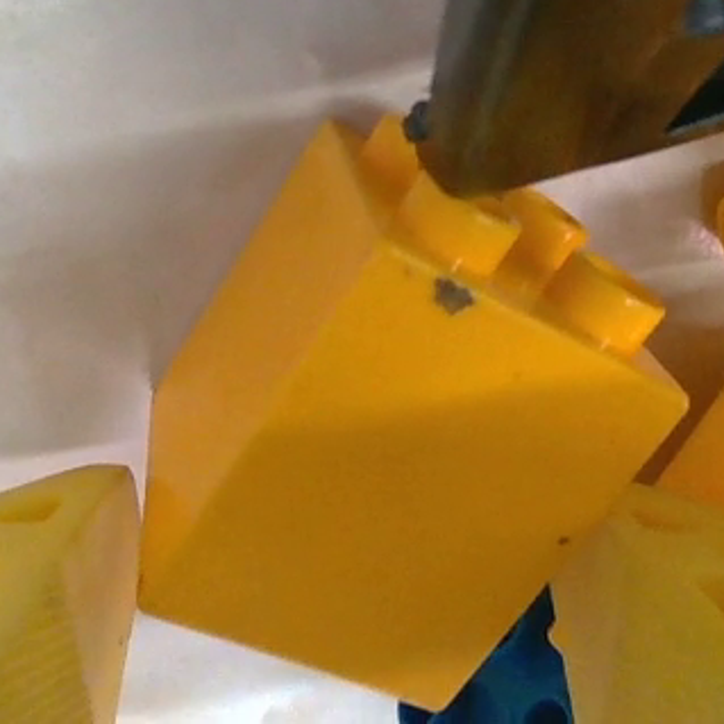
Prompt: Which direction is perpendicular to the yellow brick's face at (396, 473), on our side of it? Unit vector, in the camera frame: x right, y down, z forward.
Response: (0.08, 0.56, -0.83)

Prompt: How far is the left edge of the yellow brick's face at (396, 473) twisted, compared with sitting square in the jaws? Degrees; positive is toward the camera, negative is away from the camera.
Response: 4

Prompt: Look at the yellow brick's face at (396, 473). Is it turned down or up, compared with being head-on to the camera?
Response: Down.

